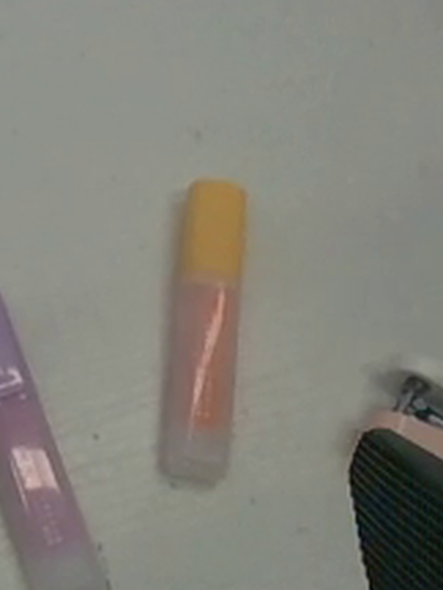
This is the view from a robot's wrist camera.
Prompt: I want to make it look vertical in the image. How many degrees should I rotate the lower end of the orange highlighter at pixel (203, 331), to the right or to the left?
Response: Turn it right by 4 degrees

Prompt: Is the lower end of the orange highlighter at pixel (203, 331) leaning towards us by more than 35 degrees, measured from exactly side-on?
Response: No

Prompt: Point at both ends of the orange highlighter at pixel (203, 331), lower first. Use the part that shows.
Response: (194, 480) and (213, 182)

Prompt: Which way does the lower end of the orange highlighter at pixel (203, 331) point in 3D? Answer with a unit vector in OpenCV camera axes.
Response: x=-0.05, y=0.93, z=-0.36

